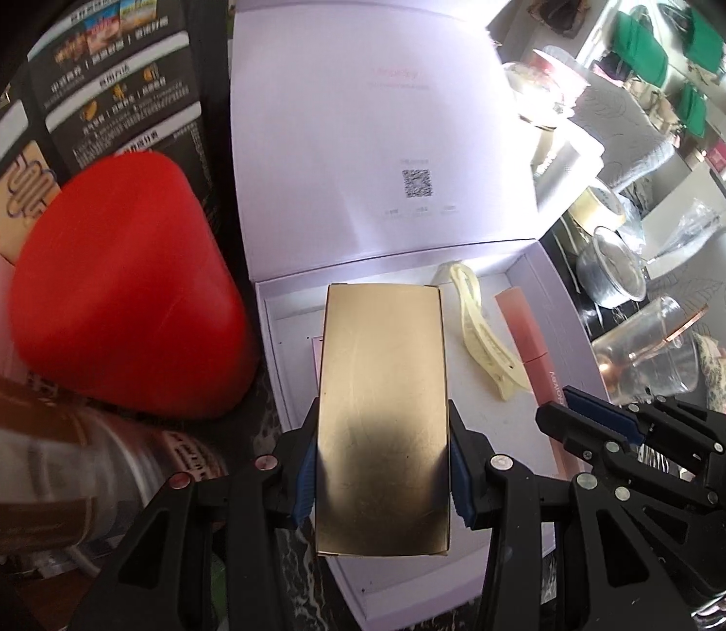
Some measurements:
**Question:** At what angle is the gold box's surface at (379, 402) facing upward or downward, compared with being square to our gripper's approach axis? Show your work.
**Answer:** Normal (right, down, forward): x=-0.01, y=-0.40, z=-0.92
Fingers: x=0.04, y=-0.22, z=0.97
Result: upward by 36°

